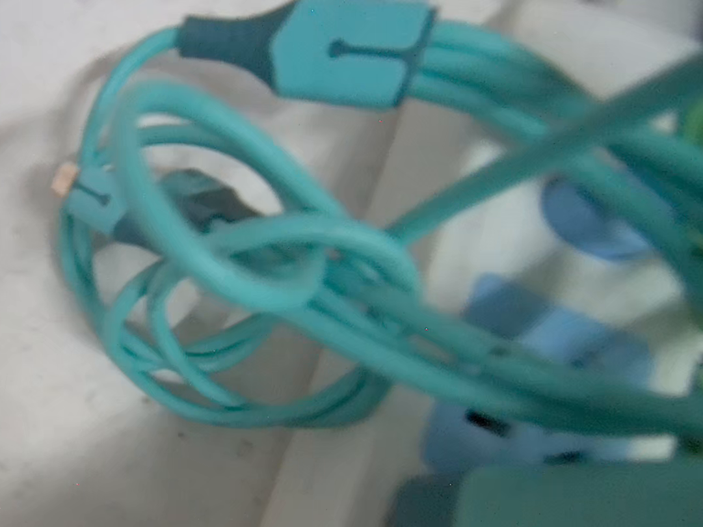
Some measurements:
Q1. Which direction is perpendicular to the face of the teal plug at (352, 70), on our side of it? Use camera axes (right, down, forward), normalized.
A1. [0.02, 0.19, -0.98]

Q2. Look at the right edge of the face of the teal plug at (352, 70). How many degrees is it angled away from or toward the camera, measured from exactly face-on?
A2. 0 degrees

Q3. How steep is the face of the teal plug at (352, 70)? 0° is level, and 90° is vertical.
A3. 41 degrees

